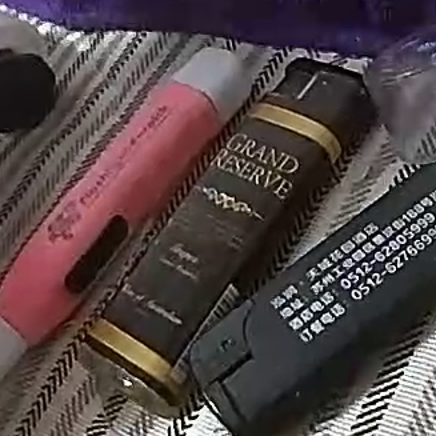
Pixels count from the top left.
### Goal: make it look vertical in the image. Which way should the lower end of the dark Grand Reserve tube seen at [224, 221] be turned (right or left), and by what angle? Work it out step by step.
Ends: lower [107, 380]; upper [351, 69]
Result: Turn it 38° right

